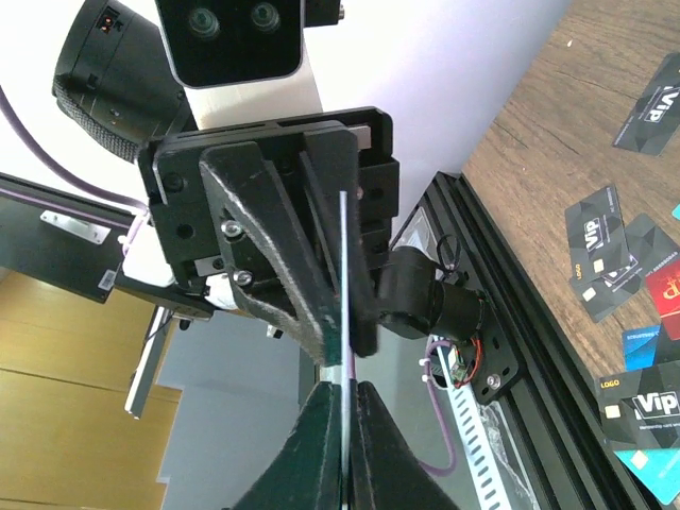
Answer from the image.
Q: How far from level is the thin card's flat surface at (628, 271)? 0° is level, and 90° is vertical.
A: 1°
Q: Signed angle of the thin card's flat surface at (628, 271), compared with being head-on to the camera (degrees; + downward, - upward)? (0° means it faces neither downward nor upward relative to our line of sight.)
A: -19
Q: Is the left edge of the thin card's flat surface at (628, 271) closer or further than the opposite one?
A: Further
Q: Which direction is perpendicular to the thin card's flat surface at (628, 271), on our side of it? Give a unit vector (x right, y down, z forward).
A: [-0.92, -0.28, -0.28]
